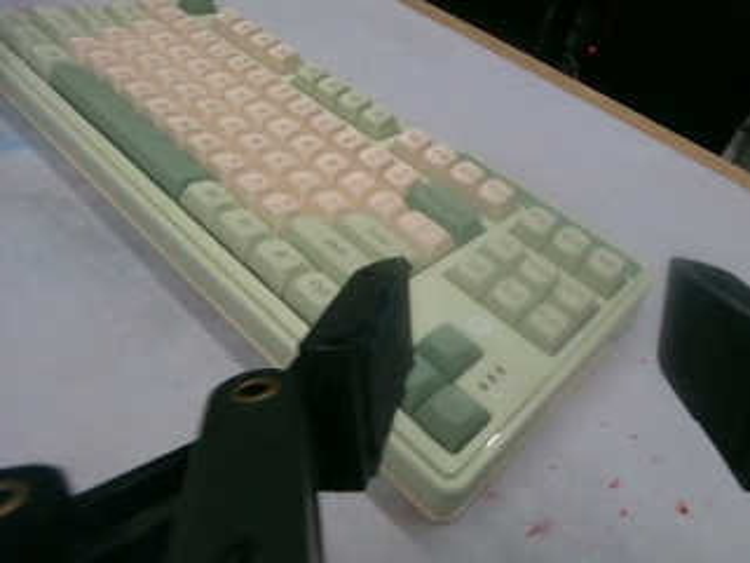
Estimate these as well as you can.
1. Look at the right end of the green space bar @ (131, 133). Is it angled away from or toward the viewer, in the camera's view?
Toward.
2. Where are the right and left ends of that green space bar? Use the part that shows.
(194, 190) and (56, 65)
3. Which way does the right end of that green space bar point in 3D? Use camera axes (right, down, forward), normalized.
x=0.66, y=0.57, z=-0.50
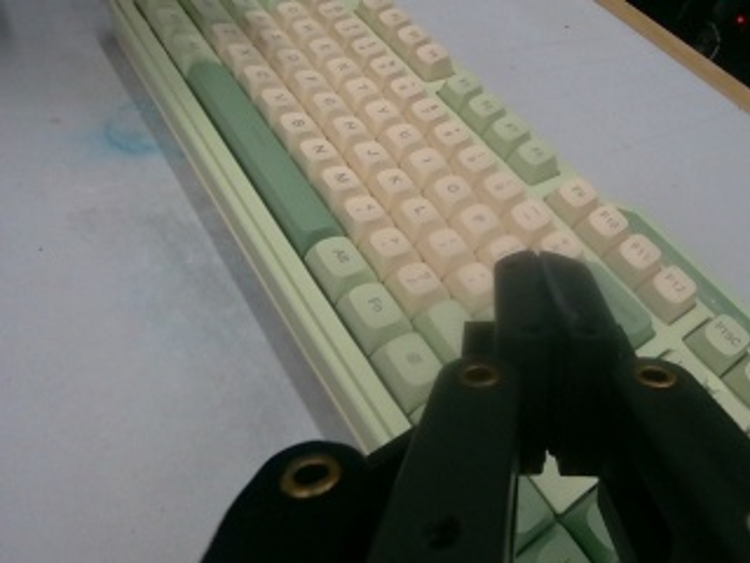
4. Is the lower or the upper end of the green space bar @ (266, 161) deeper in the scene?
Upper.
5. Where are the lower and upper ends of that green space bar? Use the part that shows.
(323, 247) and (199, 62)
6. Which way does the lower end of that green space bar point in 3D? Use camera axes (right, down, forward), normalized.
x=0.48, y=0.70, z=-0.52
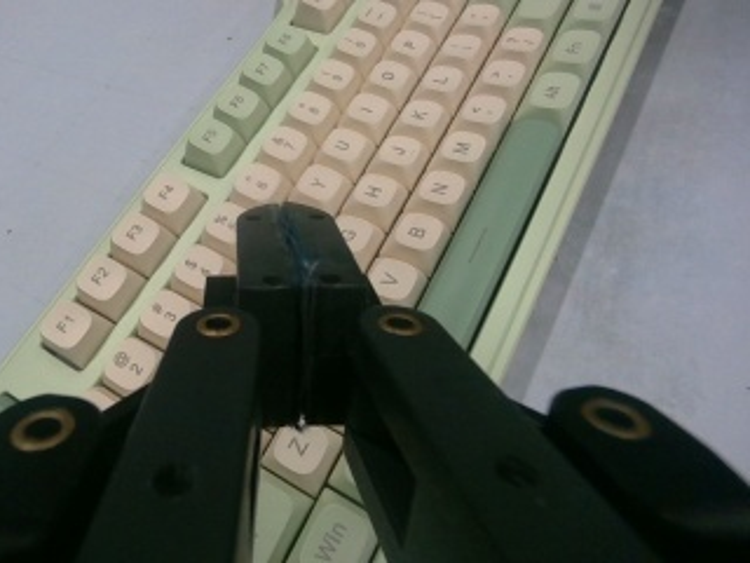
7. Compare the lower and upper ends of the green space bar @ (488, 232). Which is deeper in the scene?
Upper.
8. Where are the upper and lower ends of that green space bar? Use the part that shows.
(542, 118) and (438, 334)
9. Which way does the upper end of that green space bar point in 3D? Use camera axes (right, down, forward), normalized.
x=0.43, y=-0.80, z=0.42
